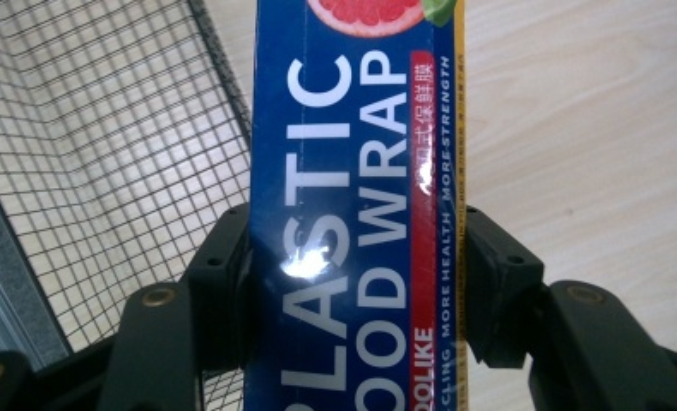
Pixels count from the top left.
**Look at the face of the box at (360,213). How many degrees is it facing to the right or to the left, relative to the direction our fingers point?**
10 degrees left

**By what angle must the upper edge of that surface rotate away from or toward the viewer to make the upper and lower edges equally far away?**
Turn it 2 degrees toward the viewer

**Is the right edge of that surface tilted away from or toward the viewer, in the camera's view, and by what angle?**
2 degrees toward

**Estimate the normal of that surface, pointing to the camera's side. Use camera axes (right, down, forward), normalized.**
x=-0.10, y=-0.06, z=-0.99

